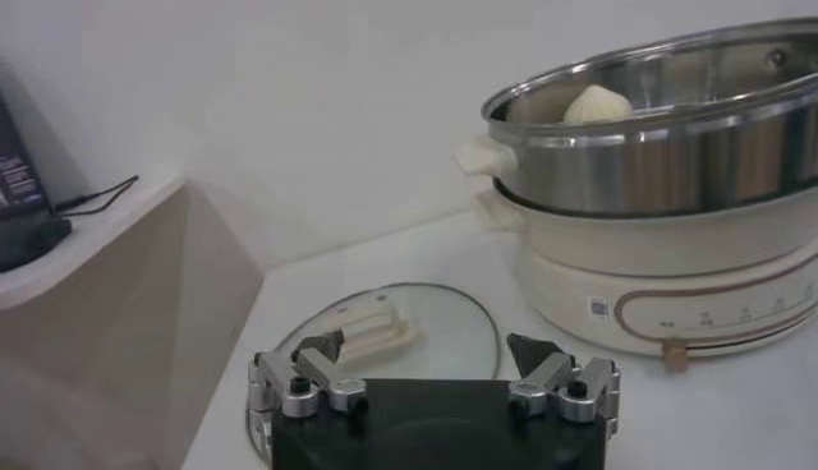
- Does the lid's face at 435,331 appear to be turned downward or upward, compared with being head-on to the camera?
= Up.
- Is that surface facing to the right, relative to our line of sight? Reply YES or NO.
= NO
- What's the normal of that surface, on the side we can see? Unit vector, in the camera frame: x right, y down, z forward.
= [-0.25, -0.86, -0.44]
